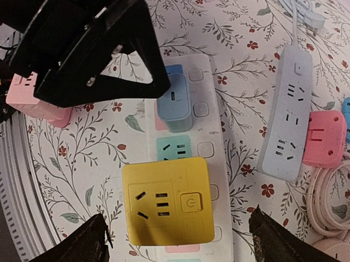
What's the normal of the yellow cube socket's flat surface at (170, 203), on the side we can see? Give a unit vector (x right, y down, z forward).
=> (-0.15, -0.26, -0.95)
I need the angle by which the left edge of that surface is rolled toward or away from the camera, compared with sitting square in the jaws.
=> Away from the camera by 7 degrees
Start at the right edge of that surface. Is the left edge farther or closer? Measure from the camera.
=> Farther
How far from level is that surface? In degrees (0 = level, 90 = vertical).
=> 1 degree
